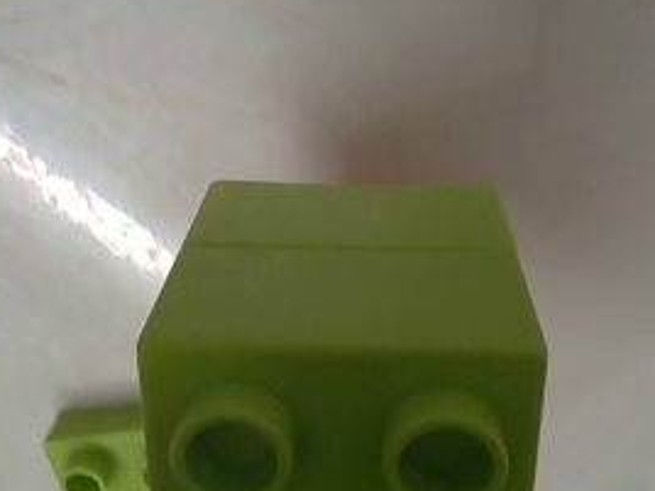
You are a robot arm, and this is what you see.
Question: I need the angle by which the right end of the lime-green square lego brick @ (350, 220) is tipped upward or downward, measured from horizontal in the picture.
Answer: 2 deg down

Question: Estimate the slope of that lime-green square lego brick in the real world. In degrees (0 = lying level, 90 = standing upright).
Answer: 2 deg

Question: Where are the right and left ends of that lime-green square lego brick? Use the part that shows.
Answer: (515, 226) and (187, 215)

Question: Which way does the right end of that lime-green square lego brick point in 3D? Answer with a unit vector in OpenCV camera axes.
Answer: x=1.00, y=0.03, z=-0.01

